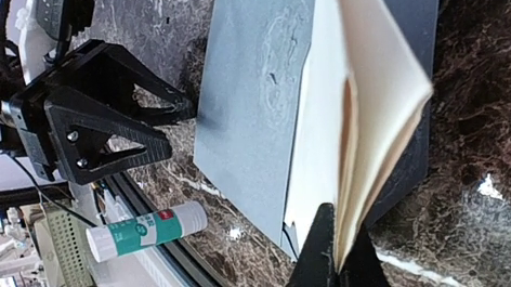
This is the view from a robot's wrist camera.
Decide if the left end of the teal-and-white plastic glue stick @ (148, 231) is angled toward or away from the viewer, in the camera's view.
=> toward
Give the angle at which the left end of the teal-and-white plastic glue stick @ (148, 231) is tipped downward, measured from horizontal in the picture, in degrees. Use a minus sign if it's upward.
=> 16
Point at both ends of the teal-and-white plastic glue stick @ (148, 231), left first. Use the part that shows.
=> (90, 247) and (205, 213)
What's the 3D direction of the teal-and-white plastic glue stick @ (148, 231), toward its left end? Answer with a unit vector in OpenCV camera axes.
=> (-0.77, 0.21, -0.61)
